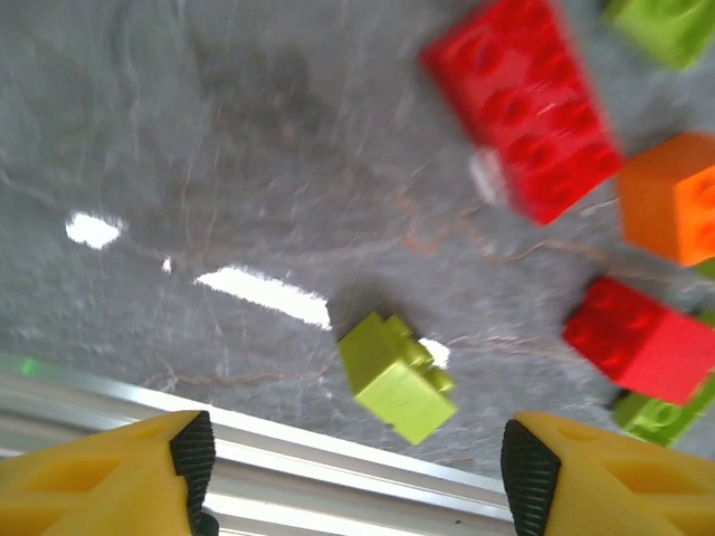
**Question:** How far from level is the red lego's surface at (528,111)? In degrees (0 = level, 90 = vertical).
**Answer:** 1°

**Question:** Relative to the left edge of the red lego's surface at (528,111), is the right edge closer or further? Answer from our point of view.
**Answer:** further

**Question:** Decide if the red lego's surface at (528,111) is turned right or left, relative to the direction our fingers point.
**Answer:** right

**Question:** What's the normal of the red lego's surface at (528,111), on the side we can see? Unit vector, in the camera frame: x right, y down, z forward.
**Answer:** x=0.21, y=0.38, z=-0.90

